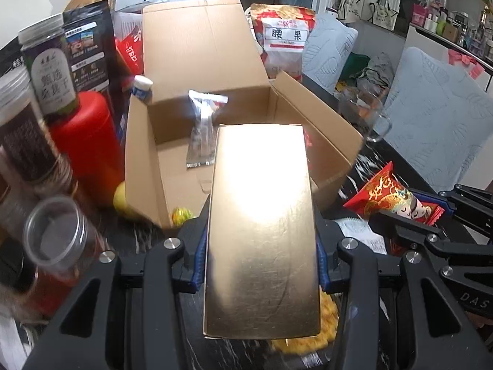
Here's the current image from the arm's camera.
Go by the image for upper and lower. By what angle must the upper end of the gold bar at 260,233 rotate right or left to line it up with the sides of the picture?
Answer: 0 degrees
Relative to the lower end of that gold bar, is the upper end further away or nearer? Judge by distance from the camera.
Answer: further away
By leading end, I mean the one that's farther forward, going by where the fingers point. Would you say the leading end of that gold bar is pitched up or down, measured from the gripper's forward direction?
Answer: up
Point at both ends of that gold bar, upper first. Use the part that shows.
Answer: 260,124 and 259,339
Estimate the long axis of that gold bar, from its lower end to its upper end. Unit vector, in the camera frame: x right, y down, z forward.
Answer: [0.03, -0.92, 0.39]
